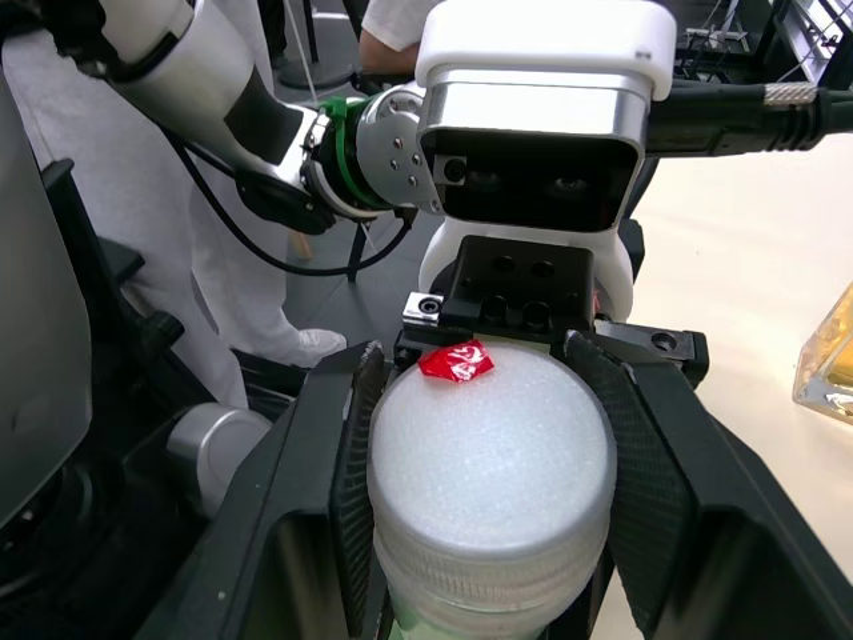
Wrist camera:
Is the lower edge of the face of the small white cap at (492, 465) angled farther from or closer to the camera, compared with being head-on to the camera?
Closer.
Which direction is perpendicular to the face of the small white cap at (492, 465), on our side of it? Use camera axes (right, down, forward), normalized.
(-0.07, -0.67, -0.74)
